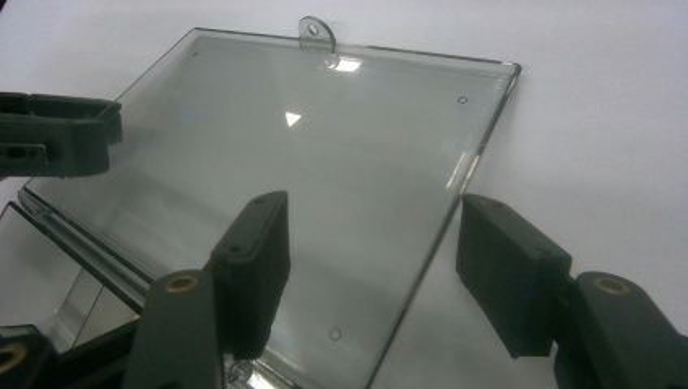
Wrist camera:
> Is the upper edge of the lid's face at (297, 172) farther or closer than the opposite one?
farther
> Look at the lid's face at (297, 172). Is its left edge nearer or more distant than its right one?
more distant
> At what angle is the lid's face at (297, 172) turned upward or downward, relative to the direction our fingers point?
36° upward
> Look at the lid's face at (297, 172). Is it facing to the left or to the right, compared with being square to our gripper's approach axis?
to the left
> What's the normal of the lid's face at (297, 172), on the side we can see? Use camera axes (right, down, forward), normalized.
(-0.40, -0.29, -0.87)
